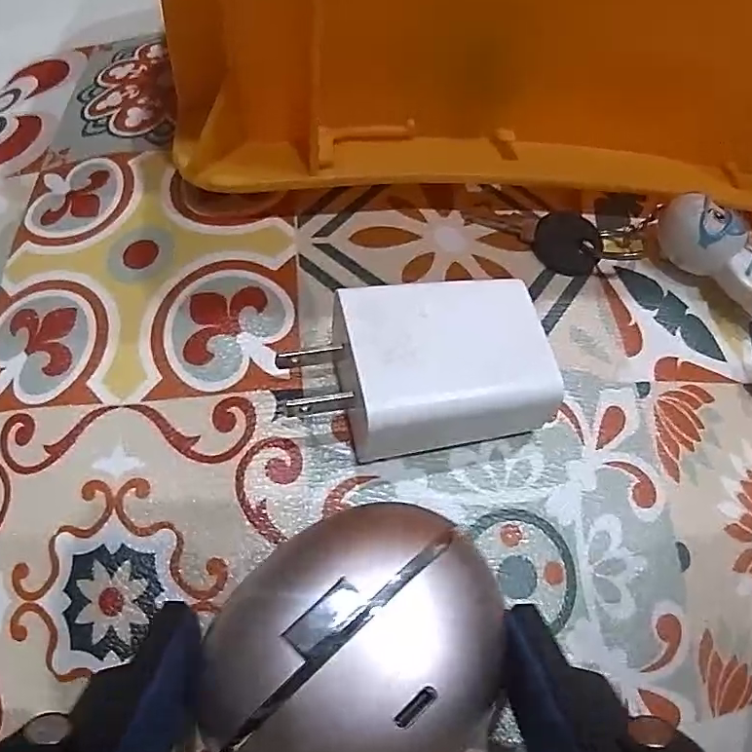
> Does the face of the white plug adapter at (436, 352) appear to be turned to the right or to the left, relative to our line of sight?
To the right.
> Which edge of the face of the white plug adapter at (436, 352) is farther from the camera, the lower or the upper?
The upper edge.
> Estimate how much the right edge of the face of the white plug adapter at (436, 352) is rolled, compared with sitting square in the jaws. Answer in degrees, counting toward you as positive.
-4
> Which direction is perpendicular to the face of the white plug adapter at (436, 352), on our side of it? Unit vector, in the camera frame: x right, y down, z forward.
(0.13, -0.48, -0.87)
